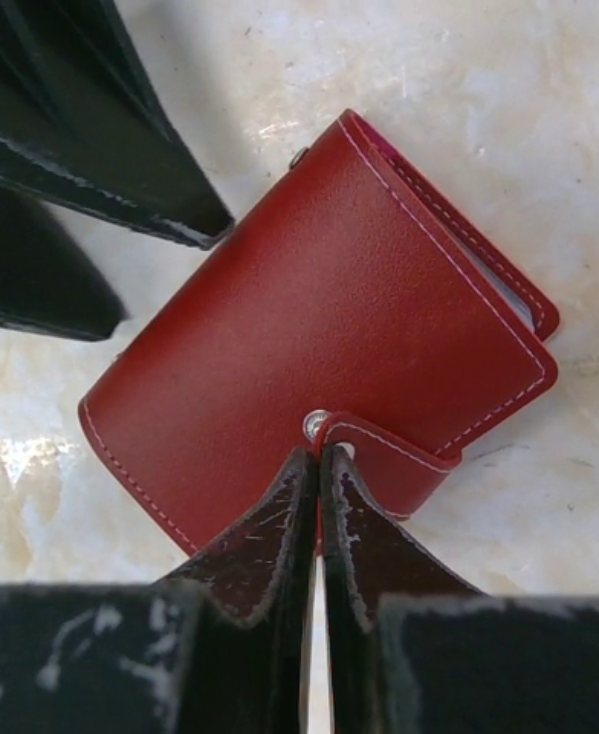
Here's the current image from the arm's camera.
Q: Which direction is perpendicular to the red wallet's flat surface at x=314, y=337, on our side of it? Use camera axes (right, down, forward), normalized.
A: (-0.26, 0.23, -0.94)
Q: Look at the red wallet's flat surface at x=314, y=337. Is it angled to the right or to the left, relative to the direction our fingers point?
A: To the left
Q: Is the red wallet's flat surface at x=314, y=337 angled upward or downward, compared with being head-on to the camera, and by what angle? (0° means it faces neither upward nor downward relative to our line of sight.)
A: Downward by 11 deg
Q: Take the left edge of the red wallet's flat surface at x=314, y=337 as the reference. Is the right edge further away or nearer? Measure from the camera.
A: Nearer
